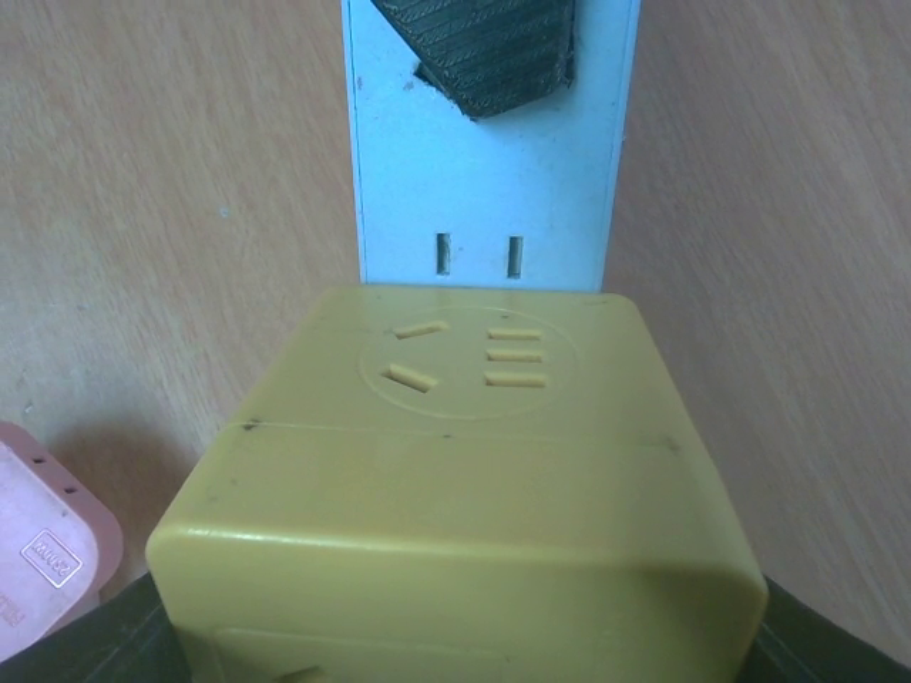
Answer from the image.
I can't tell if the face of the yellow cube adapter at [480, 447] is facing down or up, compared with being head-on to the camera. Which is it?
up

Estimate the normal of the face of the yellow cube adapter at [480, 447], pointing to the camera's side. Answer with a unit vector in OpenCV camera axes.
x=0.02, y=-0.87, z=-0.50

